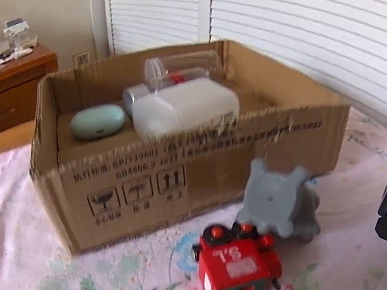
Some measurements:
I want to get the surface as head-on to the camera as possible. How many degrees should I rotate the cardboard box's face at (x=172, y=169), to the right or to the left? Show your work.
Normal (right, down, forward): [0.39, 0.48, -0.79]
Result: turn it left by 24°
